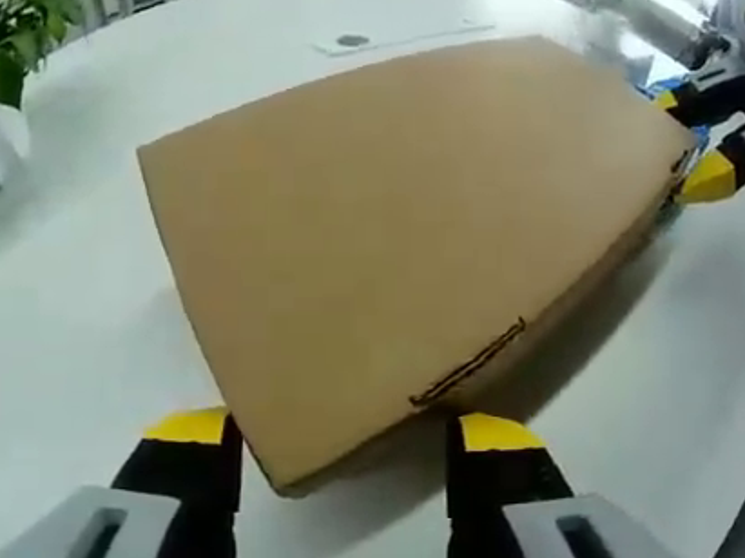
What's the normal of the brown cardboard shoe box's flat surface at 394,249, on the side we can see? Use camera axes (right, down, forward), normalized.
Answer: (0.05, -0.53, -0.85)
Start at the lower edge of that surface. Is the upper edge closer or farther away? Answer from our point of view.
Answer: farther away
